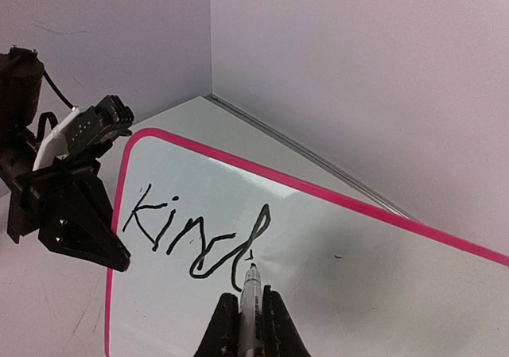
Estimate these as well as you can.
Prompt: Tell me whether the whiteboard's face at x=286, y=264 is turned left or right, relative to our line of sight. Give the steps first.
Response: Normal (right, down, forward): x=-0.30, y=0.08, z=-0.95
Result: Left

